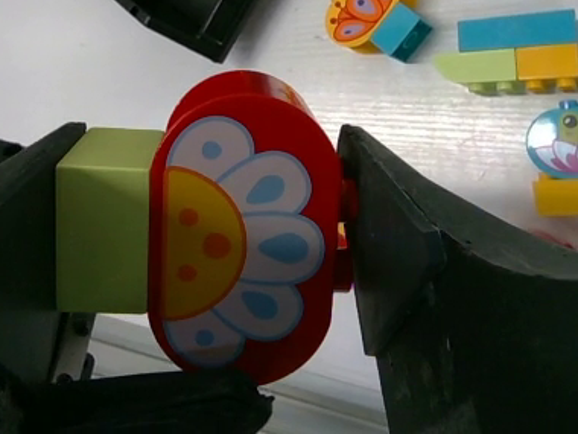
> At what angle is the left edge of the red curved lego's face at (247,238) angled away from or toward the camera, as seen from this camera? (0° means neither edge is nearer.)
1° toward
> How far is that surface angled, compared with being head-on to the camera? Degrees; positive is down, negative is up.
21
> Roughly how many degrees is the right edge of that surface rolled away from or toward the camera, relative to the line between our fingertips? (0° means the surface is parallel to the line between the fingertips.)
0°
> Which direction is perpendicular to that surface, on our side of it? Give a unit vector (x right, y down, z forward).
(0.08, 0.33, -0.94)
